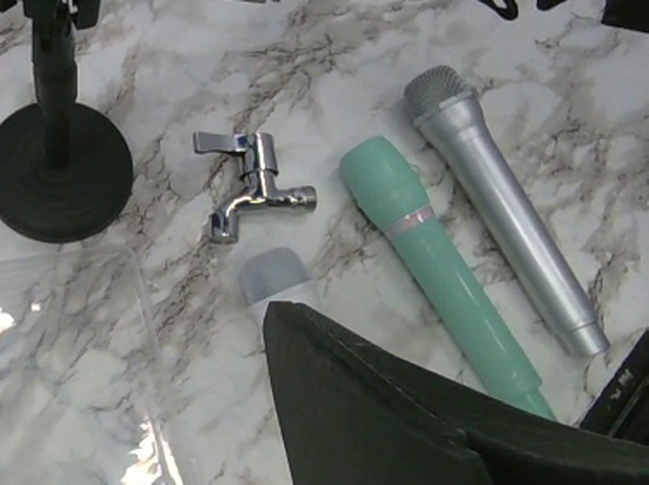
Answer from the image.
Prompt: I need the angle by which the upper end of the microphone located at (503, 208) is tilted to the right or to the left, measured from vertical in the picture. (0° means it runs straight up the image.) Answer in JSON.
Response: {"direction": "left", "degrees": 30}

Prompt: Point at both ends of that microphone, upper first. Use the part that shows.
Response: (424, 73) and (589, 356)

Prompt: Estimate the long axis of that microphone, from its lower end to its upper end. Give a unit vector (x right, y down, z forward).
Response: x=-0.45, y=-0.89, z=0.04

